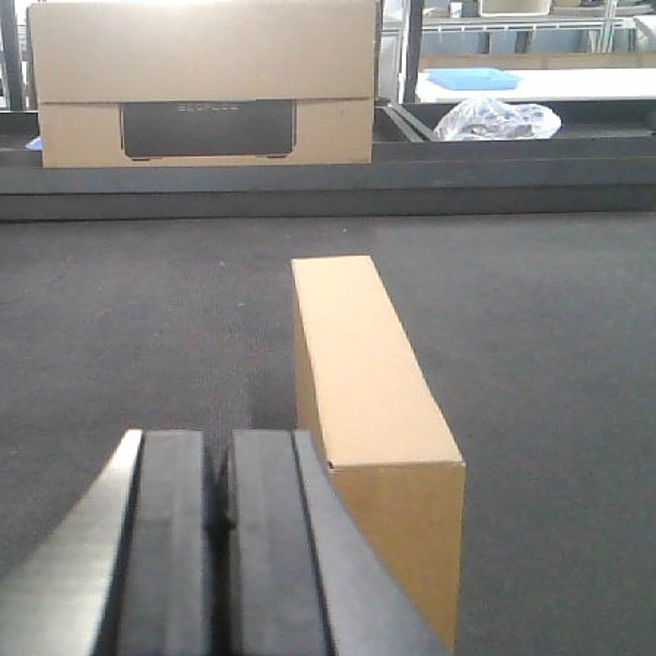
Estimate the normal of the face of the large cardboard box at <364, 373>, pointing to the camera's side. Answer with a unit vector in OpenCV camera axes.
[0.00, -0.89, -0.45]
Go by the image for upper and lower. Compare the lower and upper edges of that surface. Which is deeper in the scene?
Upper.
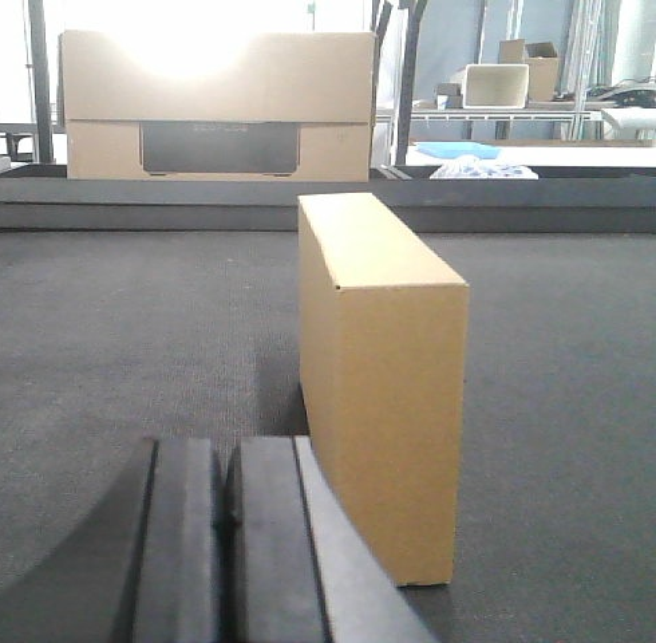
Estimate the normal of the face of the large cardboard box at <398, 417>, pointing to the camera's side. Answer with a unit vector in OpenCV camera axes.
[0.17, 0.33, -0.93]
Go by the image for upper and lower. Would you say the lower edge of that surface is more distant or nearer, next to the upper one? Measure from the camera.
More distant.
